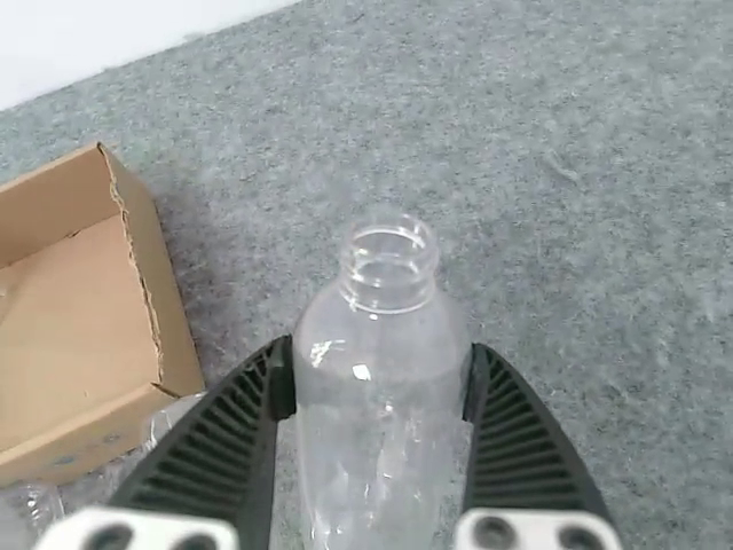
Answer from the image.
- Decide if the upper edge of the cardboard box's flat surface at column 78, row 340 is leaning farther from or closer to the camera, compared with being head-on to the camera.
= Farther.
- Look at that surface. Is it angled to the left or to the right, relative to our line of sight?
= Left.
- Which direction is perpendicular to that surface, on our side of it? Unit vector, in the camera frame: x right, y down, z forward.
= [-0.21, -0.40, -0.89]
